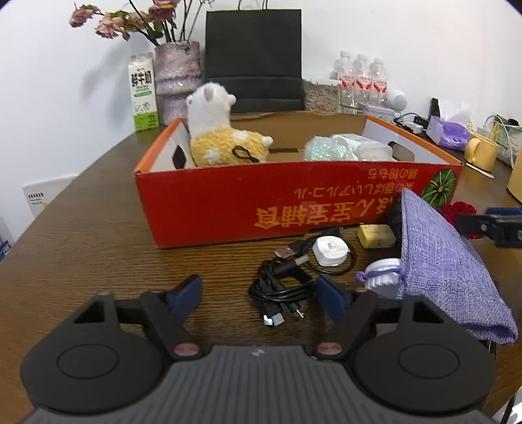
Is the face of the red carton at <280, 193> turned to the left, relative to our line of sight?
No
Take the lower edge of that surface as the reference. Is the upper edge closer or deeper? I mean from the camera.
Closer
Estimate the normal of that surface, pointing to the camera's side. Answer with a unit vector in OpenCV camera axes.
[0.16, 0.58, -0.80]
